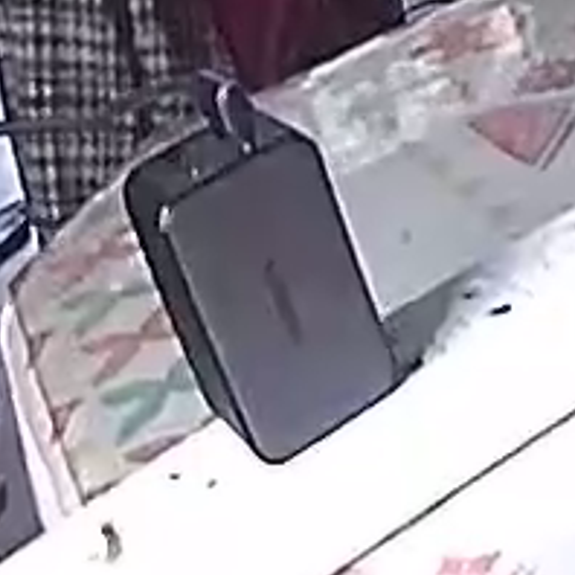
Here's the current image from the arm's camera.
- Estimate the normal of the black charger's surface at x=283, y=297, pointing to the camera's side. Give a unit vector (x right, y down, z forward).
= x=0.35, y=0.18, z=-0.92
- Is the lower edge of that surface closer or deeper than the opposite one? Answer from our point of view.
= deeper
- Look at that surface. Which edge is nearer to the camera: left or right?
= the left edge
